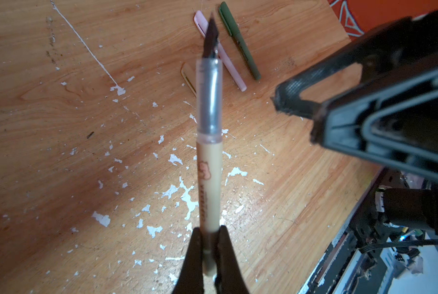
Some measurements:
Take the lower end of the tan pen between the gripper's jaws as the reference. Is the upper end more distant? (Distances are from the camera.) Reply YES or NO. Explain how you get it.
Ends: upper [209, 17]; lower [210, 275]
Axis, lower to upper (right, down, forward): [0.01, -0.94, -0.33]
Result: NO
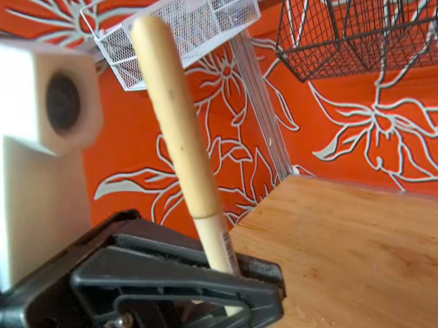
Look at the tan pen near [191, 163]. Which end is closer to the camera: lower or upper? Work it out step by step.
Ends: lower [226, 279]; upper [146, 16]
Axis, upper to lower (right, down, forward): [0.25, 0.94, 0.23]
Result: the upper end
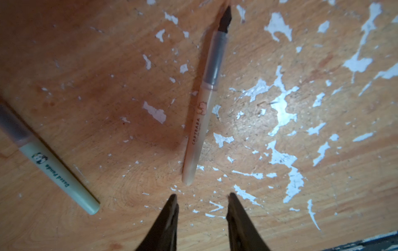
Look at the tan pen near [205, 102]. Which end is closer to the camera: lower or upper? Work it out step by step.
Ends: lower [186, 184]; upper [227, 5]
Axis, upper to lower (right, down, forward): [-0.22, 0.89, 0.40]
Result: the upper end
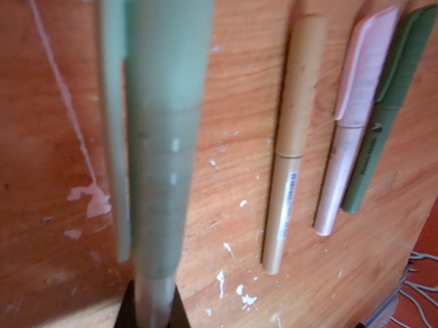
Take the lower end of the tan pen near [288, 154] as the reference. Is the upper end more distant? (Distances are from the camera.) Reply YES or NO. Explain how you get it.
Ends: upper [311, 15]; lower [268, 273]
Axis, lower to upper (right, down, forward): [0.03, -0.92, -0.38]
Result: NO
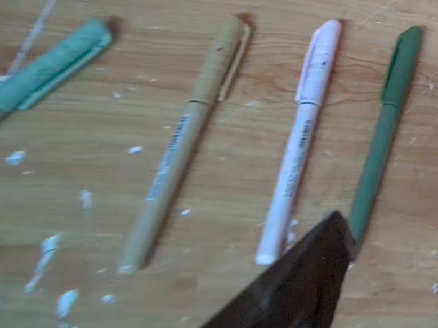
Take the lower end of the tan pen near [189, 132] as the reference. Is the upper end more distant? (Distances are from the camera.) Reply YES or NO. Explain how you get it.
Ends: upper [240, 17]; lower [124, 274]
Axis, lower to upper (right, down, forward): [0.25, -0.94, 0.23]
Result: YES
